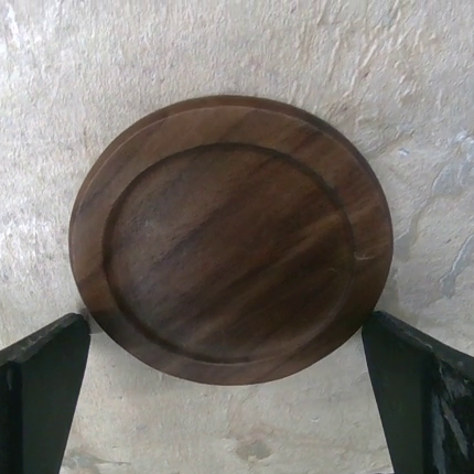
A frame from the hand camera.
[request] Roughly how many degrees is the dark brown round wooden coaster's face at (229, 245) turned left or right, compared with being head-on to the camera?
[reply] 1 deg left
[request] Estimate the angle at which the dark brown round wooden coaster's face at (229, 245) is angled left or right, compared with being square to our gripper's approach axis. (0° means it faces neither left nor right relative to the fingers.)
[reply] 1 deg left
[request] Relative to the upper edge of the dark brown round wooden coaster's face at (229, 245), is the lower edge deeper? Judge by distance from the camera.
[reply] Yes
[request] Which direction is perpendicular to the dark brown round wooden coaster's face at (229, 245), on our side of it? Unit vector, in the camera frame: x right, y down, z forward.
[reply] [0.00, 0.40, -0.91]
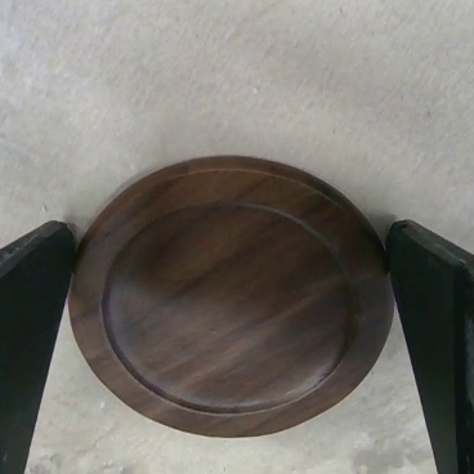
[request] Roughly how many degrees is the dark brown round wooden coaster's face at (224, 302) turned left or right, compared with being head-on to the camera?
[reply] 2 deg left
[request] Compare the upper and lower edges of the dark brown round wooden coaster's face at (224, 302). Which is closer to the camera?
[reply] The upper edge
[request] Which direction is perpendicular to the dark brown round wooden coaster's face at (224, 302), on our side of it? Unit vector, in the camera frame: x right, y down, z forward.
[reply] [-0.01, 0.44, -0.90]
